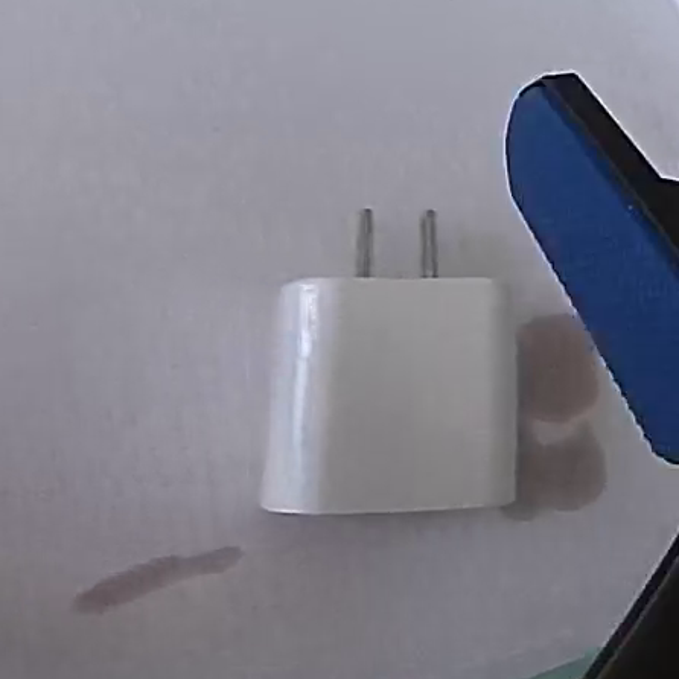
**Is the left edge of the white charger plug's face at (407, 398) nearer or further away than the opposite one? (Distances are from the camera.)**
nearer

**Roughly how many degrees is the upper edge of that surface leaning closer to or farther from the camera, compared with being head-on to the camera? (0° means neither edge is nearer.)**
4 degrees farther

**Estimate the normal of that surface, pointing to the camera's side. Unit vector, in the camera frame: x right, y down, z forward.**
(0.20, -0.12, -0.97)

